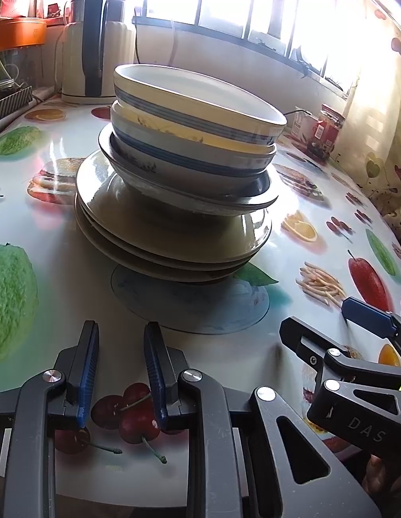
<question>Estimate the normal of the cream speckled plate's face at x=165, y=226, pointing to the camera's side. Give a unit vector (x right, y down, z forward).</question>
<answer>[0.33, -0.62, -0.71]</answer>
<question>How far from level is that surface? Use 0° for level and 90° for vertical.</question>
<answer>1°.</answer>
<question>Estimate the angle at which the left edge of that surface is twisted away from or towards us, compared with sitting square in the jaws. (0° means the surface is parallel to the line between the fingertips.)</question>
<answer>3° towards.</answer>
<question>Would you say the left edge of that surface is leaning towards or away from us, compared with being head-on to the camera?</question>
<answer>Towards.</answer>
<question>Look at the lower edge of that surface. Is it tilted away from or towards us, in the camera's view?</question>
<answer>Towards.</answer>
